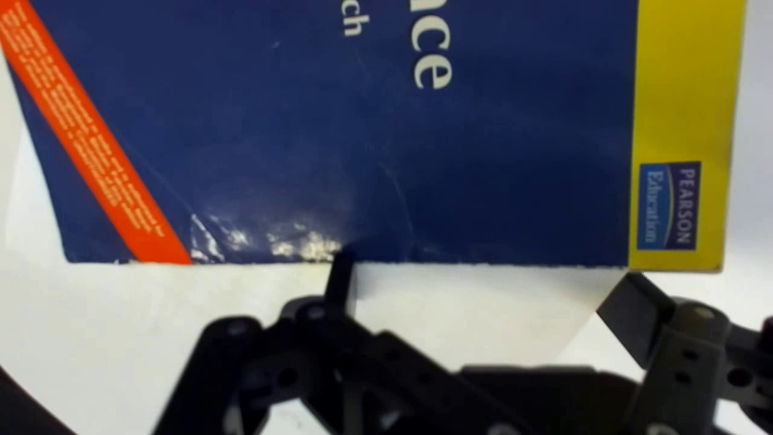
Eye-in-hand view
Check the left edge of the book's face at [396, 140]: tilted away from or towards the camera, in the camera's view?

Away from the camera.

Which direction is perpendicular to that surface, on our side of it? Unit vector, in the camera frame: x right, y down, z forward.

[-0.26, 0.29, -0.92]

